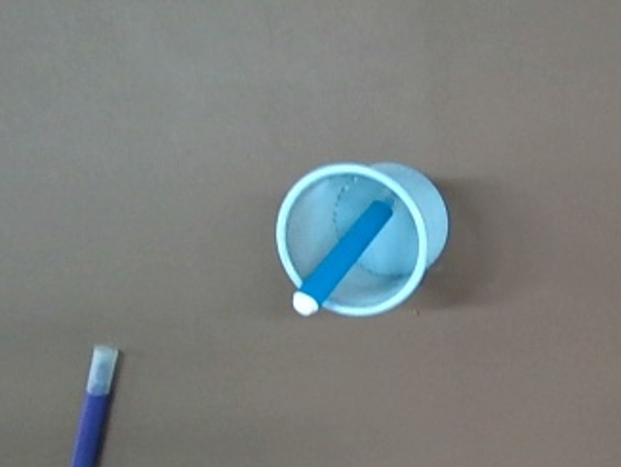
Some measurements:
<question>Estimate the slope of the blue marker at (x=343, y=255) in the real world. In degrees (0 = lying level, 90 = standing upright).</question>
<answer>52 degrees</answer>
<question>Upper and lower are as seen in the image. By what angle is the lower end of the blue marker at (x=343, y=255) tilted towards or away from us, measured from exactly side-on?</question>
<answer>35 degrees towards us</answer>
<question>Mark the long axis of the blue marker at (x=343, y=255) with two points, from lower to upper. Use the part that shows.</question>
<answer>(x=297, y=310) and (x=389, y=202)</answer>
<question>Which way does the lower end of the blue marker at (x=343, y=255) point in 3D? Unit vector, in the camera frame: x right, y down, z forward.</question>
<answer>(-0.55, 0.62, -0.56)</answer>
